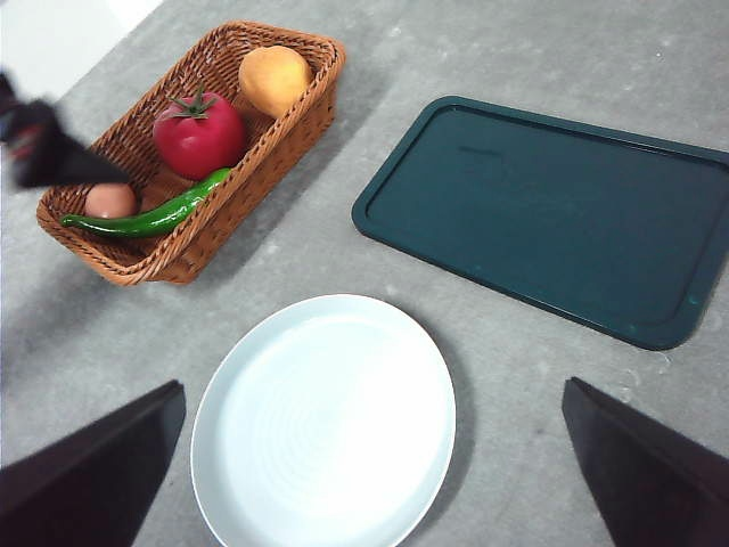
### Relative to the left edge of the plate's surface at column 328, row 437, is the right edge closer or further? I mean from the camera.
closer

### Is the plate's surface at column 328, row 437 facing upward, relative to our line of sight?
yep

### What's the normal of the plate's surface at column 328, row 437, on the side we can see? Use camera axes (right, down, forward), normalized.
(-0.30, -0.49, -0.82)

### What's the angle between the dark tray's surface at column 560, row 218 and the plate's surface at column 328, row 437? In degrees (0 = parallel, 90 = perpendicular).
2°

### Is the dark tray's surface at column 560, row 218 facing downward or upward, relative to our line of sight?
up

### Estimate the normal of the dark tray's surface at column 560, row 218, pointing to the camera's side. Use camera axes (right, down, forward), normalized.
(-0.30, -0.51, -0.80)

